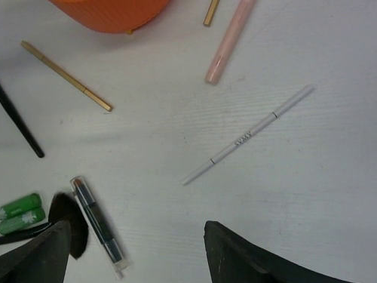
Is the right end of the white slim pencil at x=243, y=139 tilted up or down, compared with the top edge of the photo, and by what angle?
up by 37 deg
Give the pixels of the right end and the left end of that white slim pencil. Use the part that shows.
x=314, y=86 and x=183, y=184
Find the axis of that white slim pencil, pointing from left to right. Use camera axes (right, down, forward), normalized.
x=0.78, y=-0.62, z=-0.13
